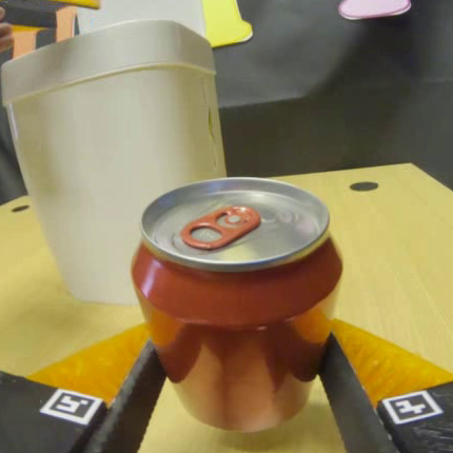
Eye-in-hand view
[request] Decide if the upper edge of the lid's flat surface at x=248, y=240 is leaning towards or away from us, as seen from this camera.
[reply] Away from us.
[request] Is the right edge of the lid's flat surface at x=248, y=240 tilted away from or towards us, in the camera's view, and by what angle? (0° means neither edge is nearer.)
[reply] 2 deg towards us.
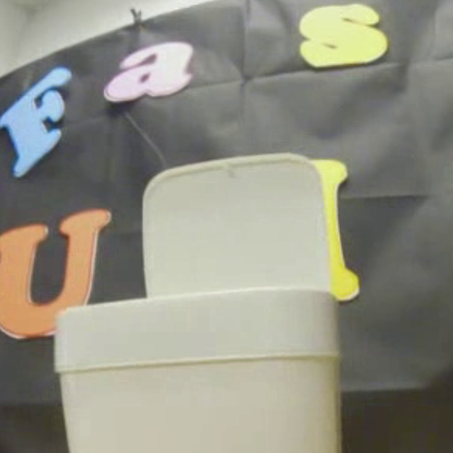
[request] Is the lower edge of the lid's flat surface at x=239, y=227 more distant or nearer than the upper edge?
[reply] Nearer.
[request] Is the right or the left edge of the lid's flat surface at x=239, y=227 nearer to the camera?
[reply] The right edge.
